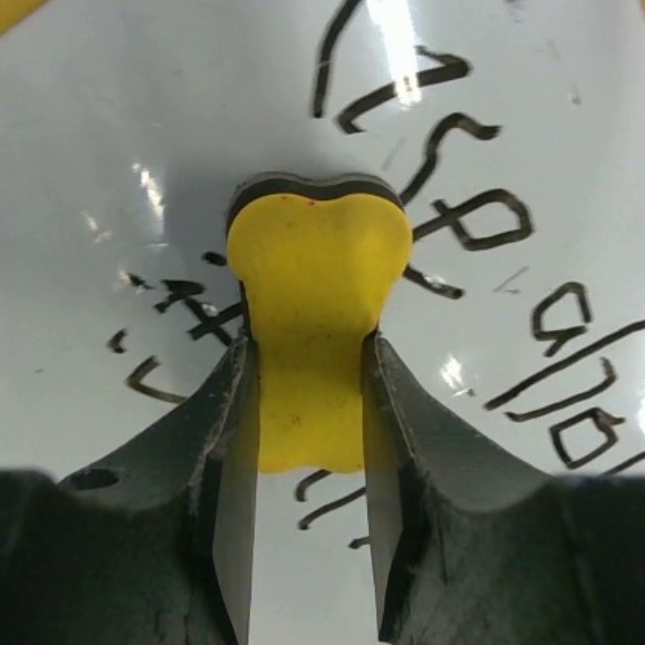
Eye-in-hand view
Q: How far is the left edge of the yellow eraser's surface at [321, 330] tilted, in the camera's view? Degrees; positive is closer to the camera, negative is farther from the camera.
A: 3
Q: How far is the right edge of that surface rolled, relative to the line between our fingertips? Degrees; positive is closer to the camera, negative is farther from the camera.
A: -3
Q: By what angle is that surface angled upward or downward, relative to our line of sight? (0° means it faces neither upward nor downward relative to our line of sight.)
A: down by 30 degrees
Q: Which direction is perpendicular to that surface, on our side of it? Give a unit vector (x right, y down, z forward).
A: x=0.04, y=0.48, z=-0.88
